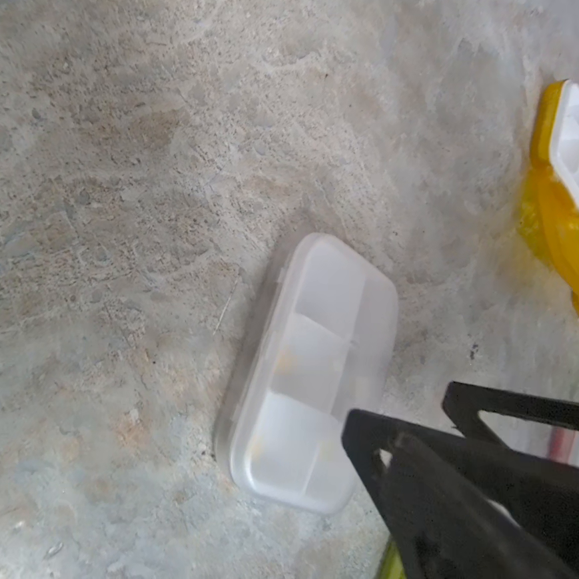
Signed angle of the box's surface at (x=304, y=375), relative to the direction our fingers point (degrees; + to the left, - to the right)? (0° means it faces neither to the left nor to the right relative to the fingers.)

-36

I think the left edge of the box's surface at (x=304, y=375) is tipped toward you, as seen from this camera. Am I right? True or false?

true

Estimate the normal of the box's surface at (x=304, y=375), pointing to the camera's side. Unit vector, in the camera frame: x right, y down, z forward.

x=0.72, y=0.10, z=-0.69

